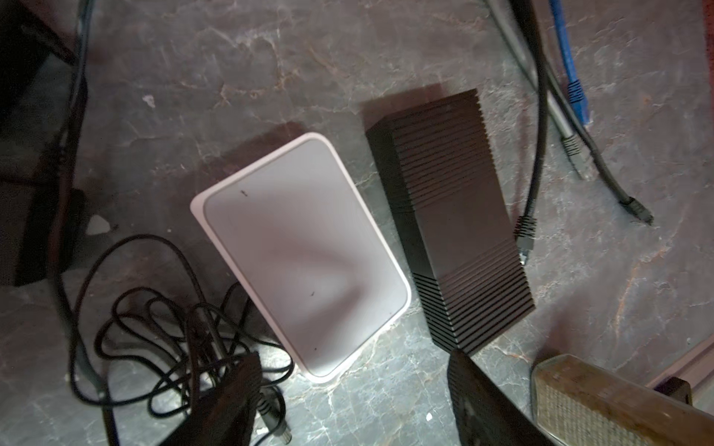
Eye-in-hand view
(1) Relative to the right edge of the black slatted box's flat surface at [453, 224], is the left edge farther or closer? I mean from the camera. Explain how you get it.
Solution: Normal (right, down, forward): x=0.33, y=0.01, z=-0.95
Result: Closer
